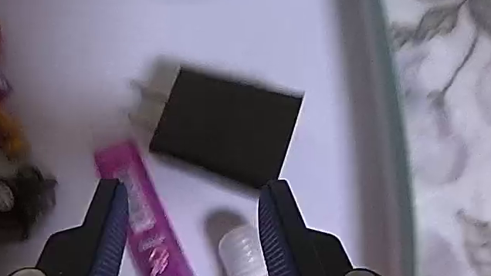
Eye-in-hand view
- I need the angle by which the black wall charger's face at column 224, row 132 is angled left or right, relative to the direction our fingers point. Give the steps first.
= Normal (right, down, forward): x=-0.05, y=-0.27, z=-0.96
Fingers: x=-0.11, y=-0.40, z=0.91
Result: 12° left
